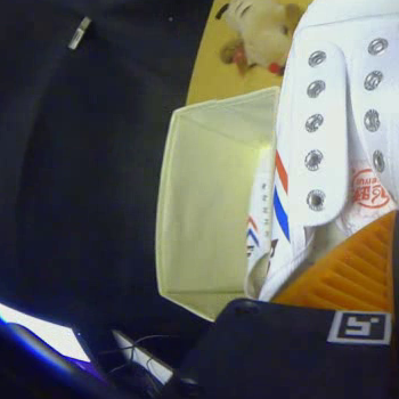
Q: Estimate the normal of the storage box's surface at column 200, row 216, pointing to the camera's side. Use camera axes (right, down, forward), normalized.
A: x=0.54, y=0.02, z=-0.84
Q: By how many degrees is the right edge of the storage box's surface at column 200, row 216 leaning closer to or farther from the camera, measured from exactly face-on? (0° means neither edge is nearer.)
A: 32 deg farther
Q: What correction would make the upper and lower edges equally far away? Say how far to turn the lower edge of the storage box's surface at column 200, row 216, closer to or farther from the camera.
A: turn it 3 deg closer to the camera
